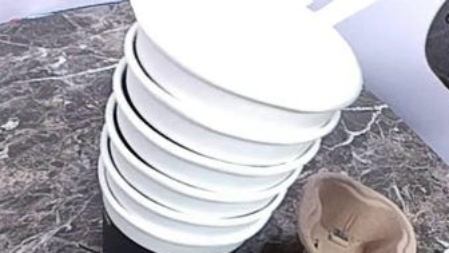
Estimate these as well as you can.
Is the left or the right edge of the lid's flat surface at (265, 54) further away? the right edge
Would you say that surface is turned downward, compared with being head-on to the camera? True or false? false
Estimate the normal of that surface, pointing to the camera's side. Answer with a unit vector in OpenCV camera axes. (0.33, -0.71, -0.62)
